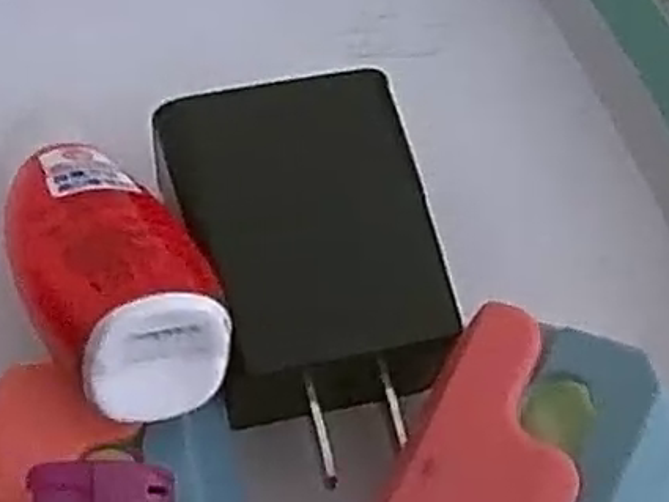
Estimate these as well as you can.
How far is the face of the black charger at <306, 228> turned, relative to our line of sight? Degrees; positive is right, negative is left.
9

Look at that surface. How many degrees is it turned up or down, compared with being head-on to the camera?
Up by 27 degrees

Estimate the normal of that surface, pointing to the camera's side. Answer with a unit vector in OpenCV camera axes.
x=0.16, y=-0.44, z=-0.88

